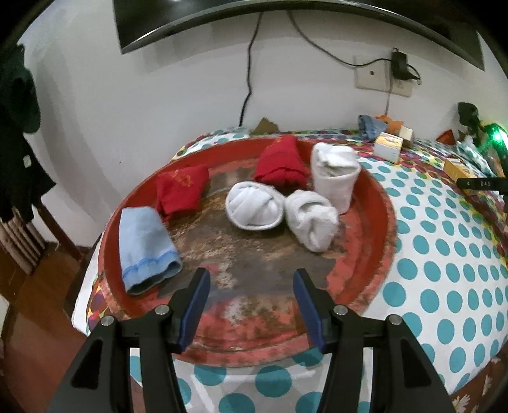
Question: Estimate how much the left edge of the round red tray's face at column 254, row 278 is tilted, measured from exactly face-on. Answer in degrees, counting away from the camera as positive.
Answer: 9

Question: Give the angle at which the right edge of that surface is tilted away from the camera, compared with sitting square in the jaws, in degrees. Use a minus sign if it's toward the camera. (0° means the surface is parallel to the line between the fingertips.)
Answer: -10

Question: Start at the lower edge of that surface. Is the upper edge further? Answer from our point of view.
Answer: yes

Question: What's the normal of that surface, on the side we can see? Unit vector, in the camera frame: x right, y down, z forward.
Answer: x=-0.15, y=-0.78, z=-0.61

